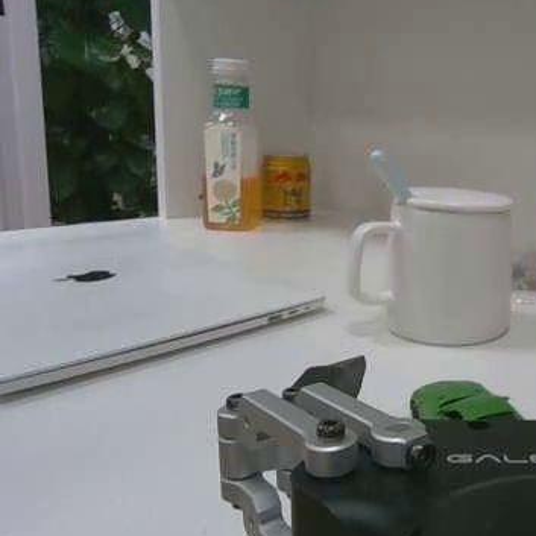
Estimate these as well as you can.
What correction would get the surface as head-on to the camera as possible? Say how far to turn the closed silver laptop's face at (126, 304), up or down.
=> Turn it down by 74 degrees.
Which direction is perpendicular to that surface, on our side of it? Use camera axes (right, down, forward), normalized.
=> x=-0.04, y=-0.97, z=-0.24
